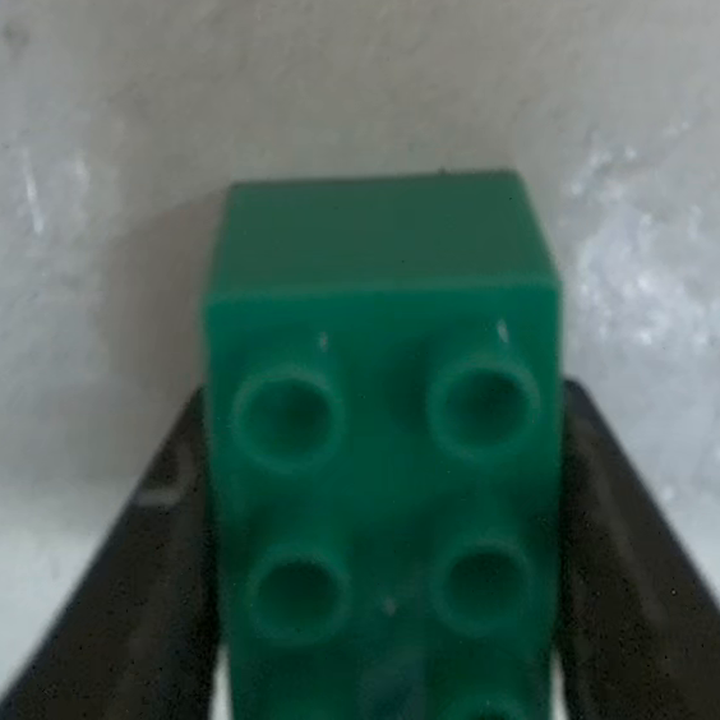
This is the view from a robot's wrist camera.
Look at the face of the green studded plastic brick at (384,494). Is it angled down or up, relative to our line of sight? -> Down
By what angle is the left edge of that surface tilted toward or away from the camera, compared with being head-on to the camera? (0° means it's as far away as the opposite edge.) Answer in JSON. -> {"direction": "toward", "degrees": 3}
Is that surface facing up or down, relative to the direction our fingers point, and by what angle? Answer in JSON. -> {"direction": "up", "degrees": 18}
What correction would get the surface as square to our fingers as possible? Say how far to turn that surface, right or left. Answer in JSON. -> {"turn": "left", "degrees": 2}
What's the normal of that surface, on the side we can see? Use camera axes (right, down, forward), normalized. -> x=0.01, y=0.55, z=-0.84
